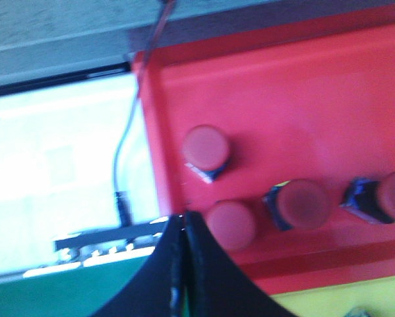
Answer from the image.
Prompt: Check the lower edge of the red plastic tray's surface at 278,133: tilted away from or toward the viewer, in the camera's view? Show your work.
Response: Normal (right, down, forward): x=-0.03, y=-0.19, z=-0.98
Result: toward the viewer

